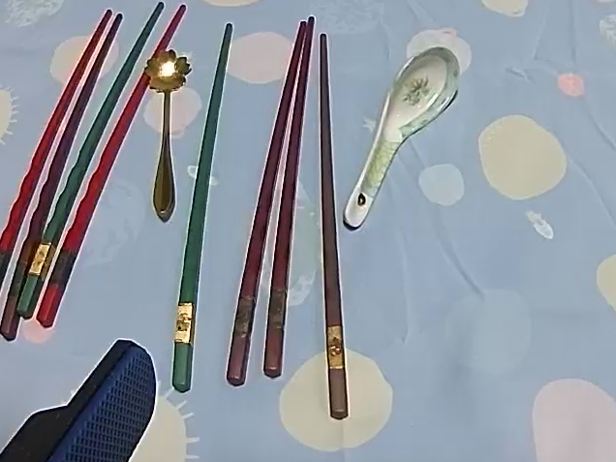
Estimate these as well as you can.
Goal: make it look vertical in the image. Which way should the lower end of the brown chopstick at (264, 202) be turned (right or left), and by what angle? Turn it right by 11°
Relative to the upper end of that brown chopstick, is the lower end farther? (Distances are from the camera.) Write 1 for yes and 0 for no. 0
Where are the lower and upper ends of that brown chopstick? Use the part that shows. (233, 385) and (303, 21)
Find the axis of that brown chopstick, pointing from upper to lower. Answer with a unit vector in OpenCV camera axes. [-0.11, 0.84, -0.53]
